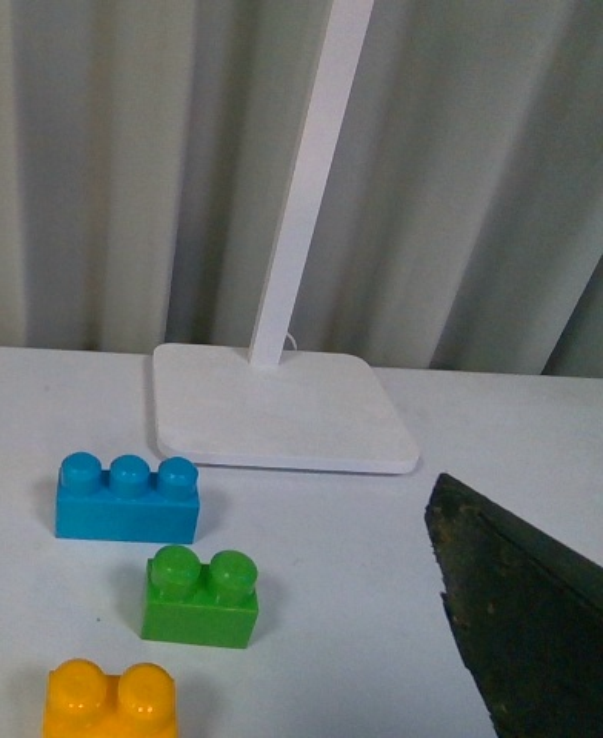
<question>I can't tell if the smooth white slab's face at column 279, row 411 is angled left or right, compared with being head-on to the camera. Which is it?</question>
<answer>right</answer>
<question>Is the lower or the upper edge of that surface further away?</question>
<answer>the upper edge</answer>
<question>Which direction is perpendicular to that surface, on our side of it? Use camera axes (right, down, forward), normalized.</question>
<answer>(0.22, -0.85, -0.48)</answer>
